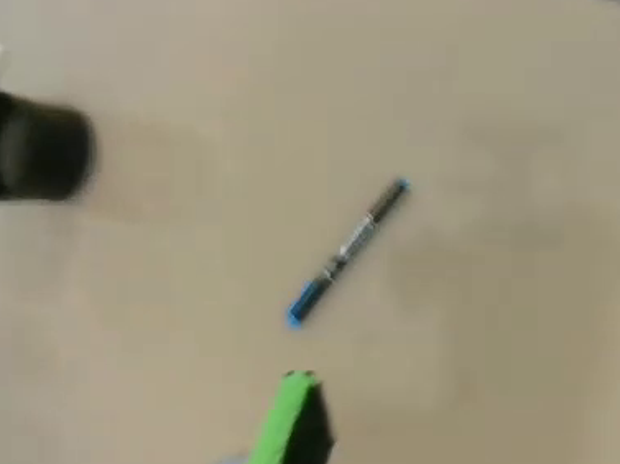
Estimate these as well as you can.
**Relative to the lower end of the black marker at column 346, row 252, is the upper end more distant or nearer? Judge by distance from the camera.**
Nearer.

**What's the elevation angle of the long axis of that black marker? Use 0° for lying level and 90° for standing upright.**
0 degrees.

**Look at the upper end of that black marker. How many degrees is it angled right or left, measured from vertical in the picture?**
39 degrees right.

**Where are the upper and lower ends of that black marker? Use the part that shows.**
column 405, row 180 and column 289, row 324

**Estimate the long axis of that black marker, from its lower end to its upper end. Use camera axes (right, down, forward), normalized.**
[0.62, -0.77, -0.16]

